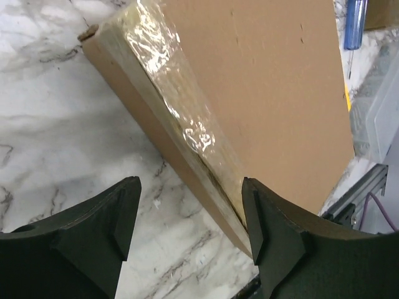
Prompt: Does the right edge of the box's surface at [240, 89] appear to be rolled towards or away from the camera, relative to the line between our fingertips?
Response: away from the camera

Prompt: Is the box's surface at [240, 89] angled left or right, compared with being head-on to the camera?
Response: right

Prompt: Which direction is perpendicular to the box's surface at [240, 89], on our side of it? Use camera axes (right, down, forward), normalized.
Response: (0.62, 0.19, -0.76)

